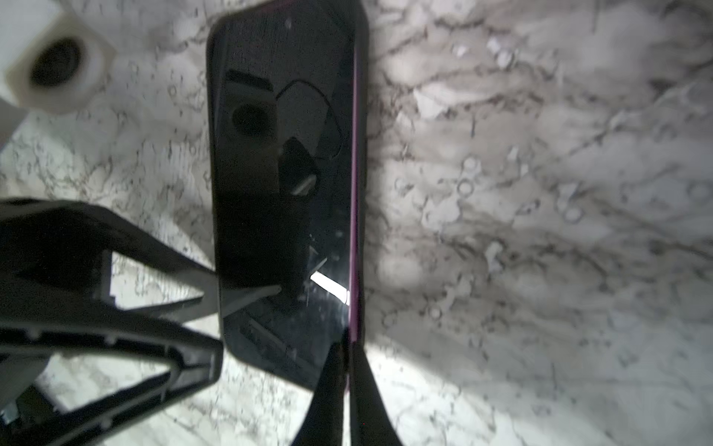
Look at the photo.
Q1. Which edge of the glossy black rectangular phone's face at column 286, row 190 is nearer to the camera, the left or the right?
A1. Right

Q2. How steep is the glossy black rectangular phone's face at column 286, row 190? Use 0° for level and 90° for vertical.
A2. 1°

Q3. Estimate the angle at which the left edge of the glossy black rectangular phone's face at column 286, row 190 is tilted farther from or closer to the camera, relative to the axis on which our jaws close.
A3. 21° farther

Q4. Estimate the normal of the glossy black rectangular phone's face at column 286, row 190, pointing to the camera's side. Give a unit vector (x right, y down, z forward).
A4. (-0.31, 0.16, -0.94)

